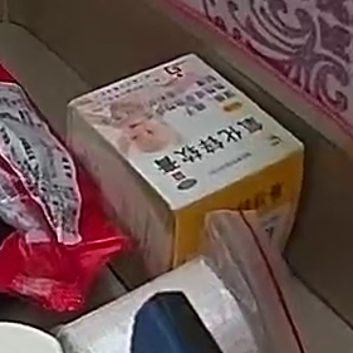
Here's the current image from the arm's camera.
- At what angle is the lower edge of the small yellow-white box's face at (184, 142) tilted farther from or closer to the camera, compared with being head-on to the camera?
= 48 degrees closer.
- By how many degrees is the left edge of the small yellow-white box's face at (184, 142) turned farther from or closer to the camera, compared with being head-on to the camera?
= 6 degrees closer.
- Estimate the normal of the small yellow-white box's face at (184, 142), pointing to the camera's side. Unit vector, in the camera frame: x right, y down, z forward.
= (0.07, -0.71, -0.70)
